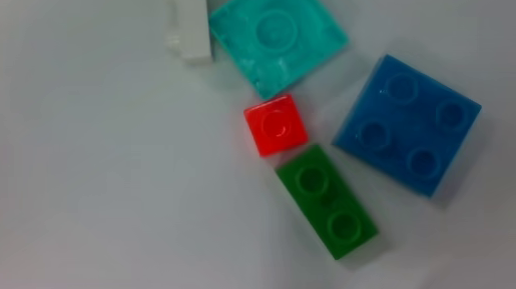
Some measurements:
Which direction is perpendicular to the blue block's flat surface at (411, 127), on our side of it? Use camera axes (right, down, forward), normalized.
[0.03, 0.02, -1.00]
